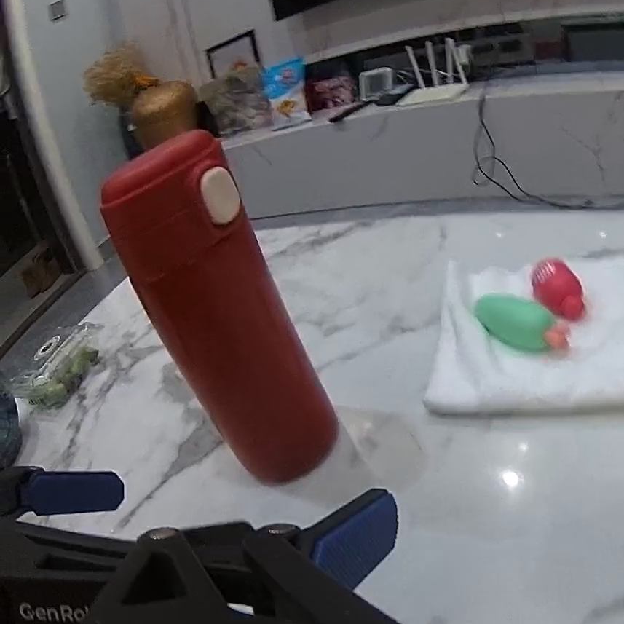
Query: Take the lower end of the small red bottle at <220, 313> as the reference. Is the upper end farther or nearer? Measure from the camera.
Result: nearer
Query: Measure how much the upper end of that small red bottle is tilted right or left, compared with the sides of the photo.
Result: 25 degrees left
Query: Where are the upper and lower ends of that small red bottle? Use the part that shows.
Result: <154, 147> and <308, 471>
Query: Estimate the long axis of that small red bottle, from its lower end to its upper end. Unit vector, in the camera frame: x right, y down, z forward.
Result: (-0.35, -0.81, -0.48)
